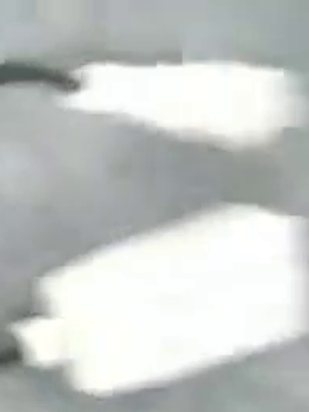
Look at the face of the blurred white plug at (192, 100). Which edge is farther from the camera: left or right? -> The right edge
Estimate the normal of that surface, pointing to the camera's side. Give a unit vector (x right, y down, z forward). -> (0.39, 0.23, -0.89)
